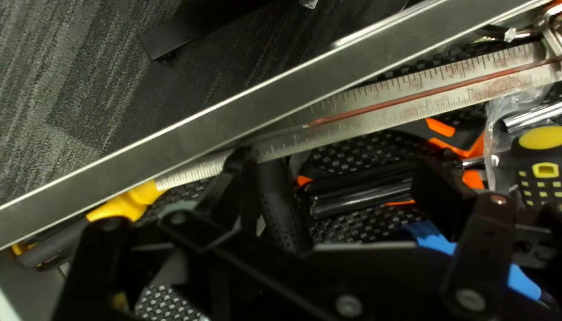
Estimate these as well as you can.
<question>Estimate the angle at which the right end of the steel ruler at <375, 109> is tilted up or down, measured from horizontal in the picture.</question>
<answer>Up by 15 degrees</answer>
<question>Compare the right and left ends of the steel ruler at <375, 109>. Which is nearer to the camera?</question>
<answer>The left end</answer>
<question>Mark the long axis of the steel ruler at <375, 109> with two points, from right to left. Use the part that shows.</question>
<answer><558, 58> and <239, 147></answer>
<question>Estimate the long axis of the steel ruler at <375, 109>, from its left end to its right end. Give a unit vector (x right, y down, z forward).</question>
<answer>(0.96, -0.27, 0.11)</answer>
